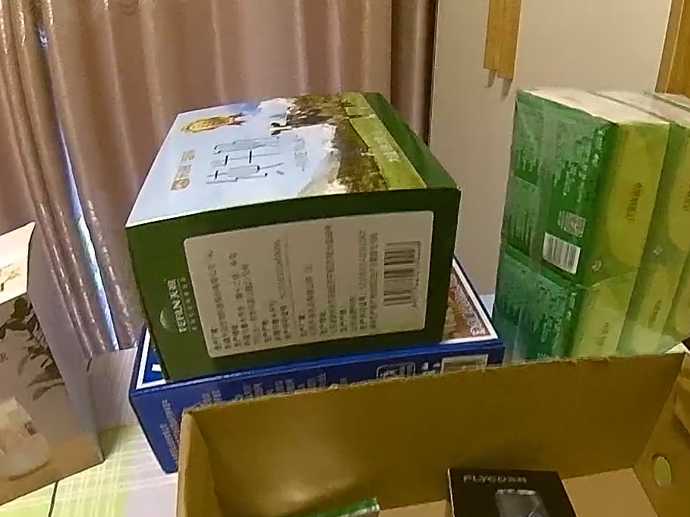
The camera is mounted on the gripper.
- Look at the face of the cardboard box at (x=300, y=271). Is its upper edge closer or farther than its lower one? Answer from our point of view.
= closer
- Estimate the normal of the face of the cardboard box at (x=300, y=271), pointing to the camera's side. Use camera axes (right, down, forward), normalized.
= [0.14, 0.48, -0.87]
